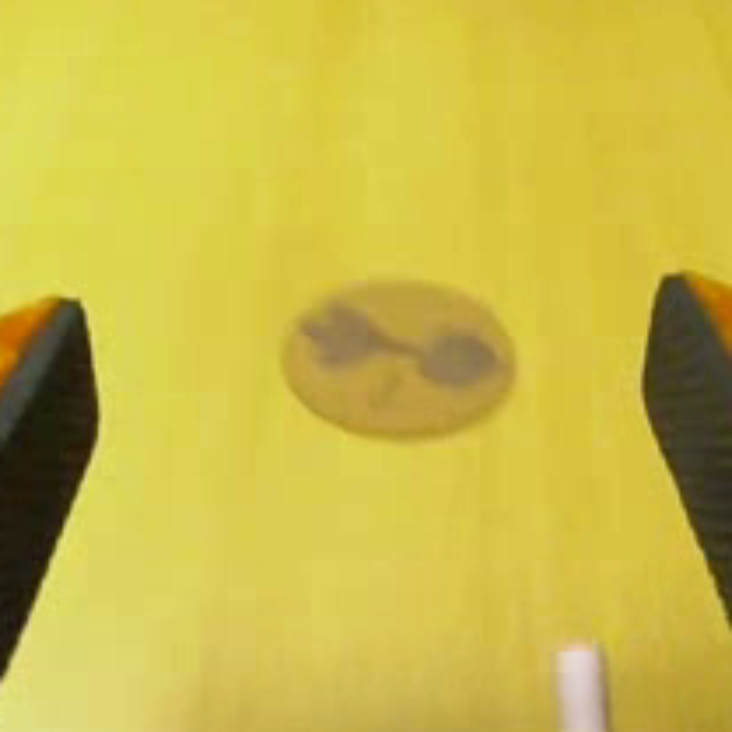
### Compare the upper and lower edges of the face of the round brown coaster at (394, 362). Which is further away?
Upper

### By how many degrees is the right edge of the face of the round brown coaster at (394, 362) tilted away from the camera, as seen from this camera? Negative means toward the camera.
5

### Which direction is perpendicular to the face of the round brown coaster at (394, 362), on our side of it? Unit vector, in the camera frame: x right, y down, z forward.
x=0.06, y=-0.60, z=-0.80

